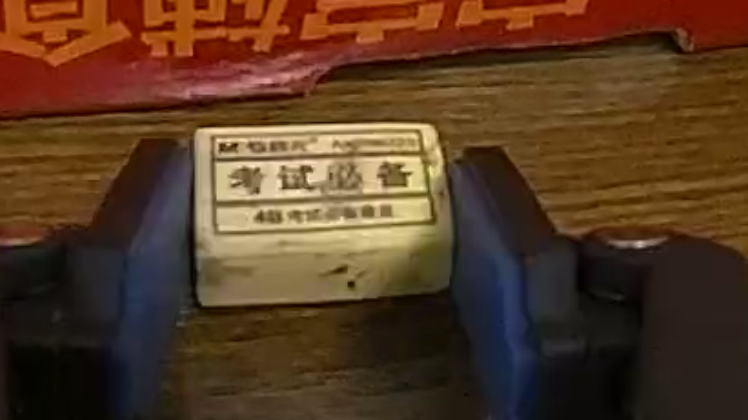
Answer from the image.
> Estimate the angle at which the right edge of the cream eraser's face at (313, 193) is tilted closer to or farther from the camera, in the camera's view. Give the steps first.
Normal (right, down, forward): [0.06, -0.67, -0.74]
Result: 2 degrees farther.
